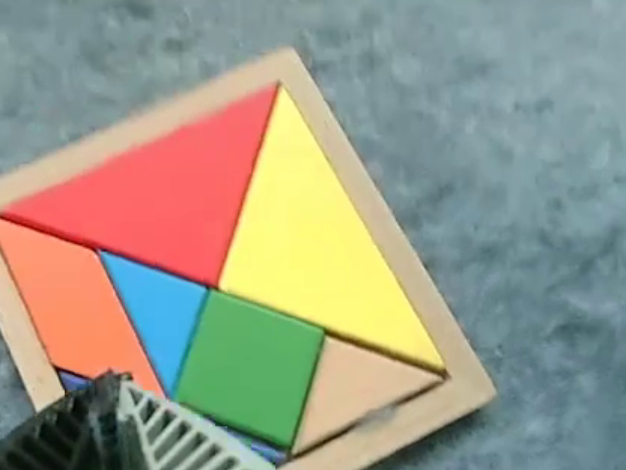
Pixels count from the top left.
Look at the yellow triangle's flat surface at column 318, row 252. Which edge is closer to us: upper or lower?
Lower
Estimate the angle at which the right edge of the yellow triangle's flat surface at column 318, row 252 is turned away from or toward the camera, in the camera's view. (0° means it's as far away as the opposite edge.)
16 degrees away
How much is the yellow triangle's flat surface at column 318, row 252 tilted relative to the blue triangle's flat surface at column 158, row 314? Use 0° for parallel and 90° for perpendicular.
1 degree
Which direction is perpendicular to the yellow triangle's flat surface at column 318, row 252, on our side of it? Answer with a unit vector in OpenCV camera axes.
[0.25, -0.31, -0.91]
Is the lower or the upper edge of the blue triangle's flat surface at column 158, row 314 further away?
Upper
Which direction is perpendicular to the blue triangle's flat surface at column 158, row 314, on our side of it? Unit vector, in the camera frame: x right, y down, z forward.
[0.24, -0.32, -0.92]
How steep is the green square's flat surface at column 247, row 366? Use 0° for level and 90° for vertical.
1 degree
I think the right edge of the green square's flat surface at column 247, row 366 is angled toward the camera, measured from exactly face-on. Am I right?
No
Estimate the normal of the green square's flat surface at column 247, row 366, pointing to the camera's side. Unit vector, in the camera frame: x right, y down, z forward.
[0.24, -0.32, -0.92]
